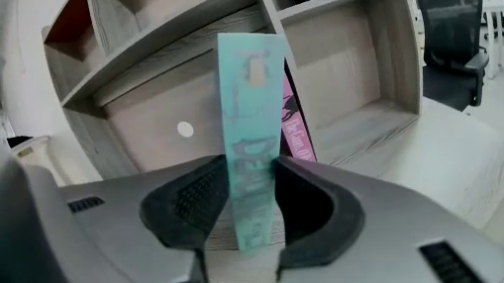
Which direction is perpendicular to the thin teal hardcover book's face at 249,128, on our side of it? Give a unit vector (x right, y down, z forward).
[0.18, 0.55, -0.82]
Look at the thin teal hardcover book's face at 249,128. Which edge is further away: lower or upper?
Lower
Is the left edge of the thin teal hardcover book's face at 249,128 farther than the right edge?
No
